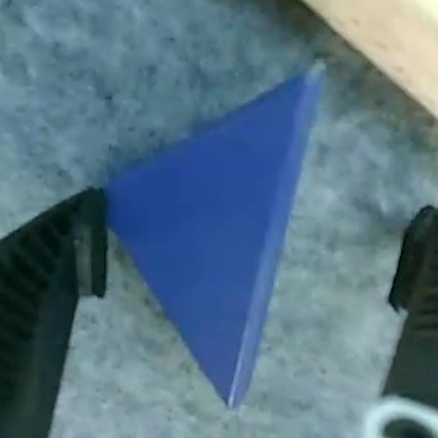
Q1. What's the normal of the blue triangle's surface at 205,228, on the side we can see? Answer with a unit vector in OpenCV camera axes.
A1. [-0.51, 0.36, -0.78]

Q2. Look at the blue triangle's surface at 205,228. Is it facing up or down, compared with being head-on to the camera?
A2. Down

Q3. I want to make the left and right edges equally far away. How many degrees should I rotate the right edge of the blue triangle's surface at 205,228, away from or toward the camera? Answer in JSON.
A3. {"turn": "away", "degrees": 35}

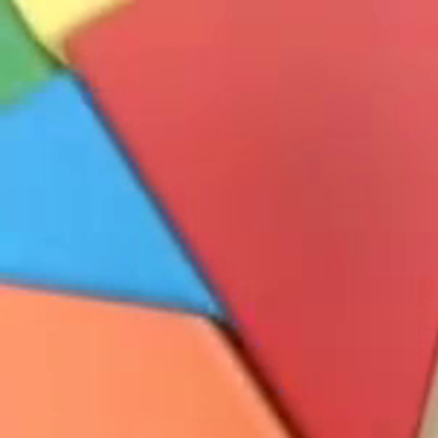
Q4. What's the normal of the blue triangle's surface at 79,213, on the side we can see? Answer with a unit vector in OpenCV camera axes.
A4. [-0.48, -0.42, -0.77]

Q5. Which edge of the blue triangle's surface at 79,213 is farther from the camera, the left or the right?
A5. Left

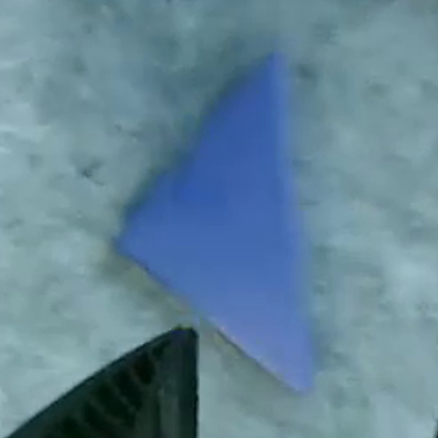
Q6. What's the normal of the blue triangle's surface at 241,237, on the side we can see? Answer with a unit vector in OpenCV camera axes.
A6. [-0.07, 0.23, -0.97]

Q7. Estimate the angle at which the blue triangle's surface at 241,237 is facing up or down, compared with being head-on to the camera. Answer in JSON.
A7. {"direction": "down", "degrees": 15}

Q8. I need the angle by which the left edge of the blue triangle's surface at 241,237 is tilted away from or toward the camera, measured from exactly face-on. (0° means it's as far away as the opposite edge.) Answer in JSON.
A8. {"direction": "away", "degrees": 3}

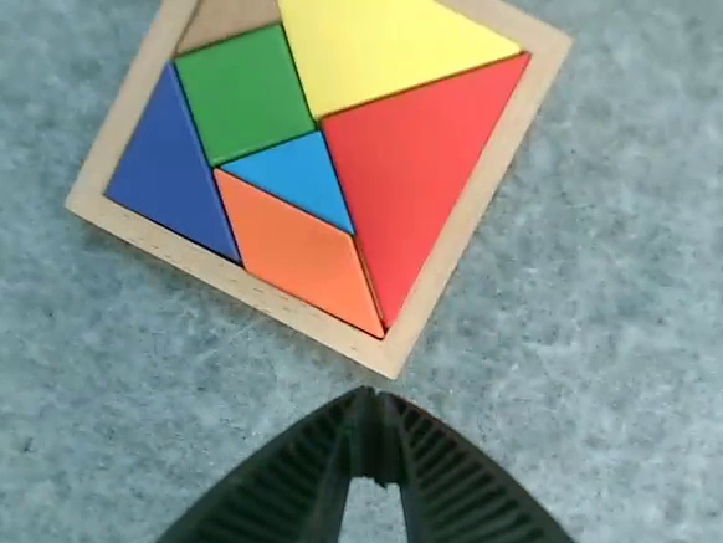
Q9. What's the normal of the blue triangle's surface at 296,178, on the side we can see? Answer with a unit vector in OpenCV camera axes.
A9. [-0.13, 0.00, -0.99]

